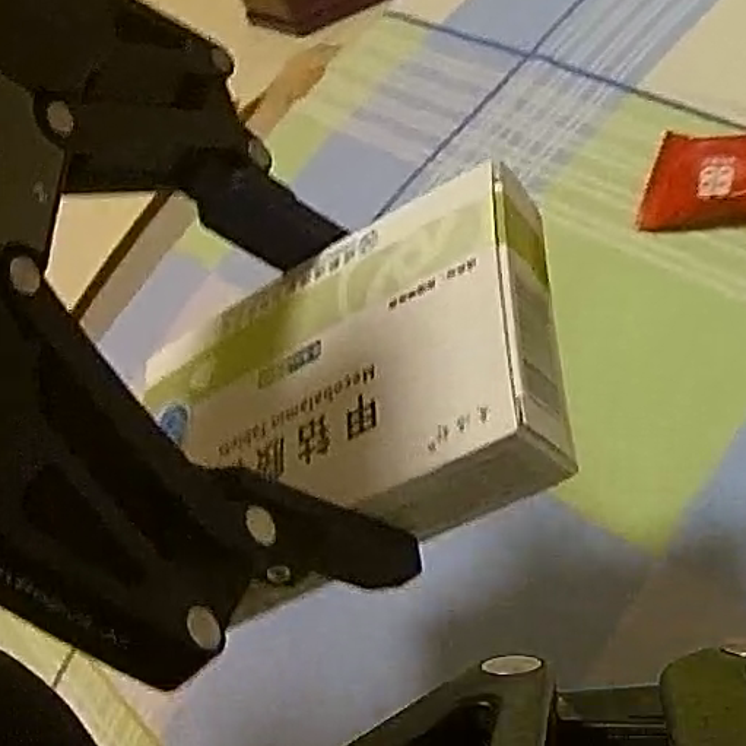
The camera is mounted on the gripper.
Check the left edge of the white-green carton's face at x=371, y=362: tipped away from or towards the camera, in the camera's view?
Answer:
away from the camera
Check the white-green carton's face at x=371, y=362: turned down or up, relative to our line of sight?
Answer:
up
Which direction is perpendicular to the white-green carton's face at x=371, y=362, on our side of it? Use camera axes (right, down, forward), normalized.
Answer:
(-0.61, -0.40, -0.68)
